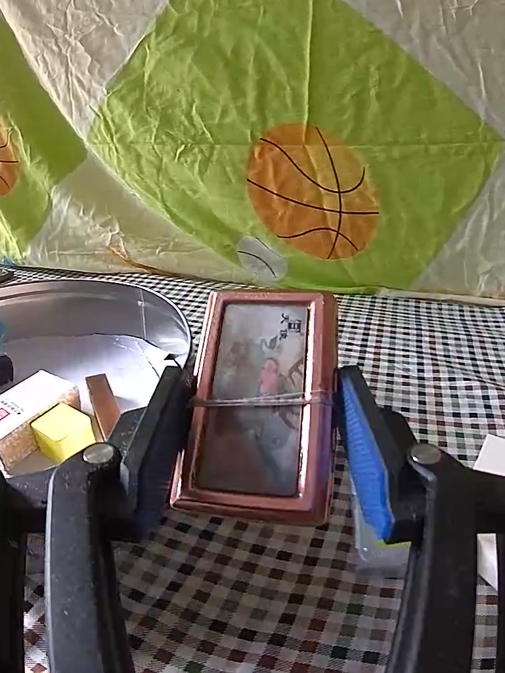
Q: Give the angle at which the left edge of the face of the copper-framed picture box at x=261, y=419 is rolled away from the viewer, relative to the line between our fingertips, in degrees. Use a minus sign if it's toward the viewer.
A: 9
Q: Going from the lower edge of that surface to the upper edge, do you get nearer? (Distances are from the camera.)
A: No.
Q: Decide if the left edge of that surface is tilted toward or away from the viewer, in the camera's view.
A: Away.
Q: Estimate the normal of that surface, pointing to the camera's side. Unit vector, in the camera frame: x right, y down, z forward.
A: [-0.16, -0.48, -0.86]
